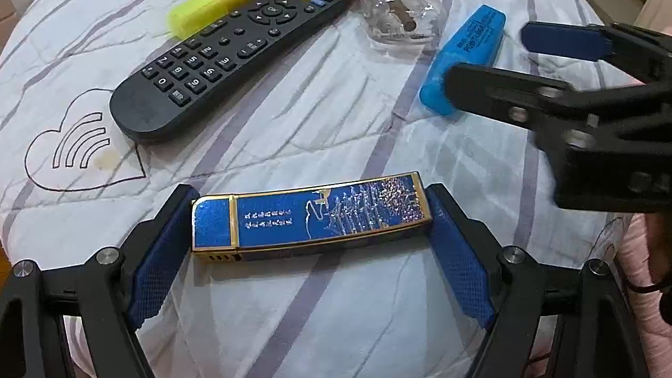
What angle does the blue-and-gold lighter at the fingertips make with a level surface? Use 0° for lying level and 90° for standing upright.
0°

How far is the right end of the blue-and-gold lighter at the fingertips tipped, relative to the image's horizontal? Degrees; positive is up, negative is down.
7

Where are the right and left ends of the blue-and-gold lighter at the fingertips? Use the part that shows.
x=431, y=198 and x=190, y=230

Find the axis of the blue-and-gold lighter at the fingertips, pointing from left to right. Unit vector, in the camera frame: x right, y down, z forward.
[0.98, -0.13, 0.15]

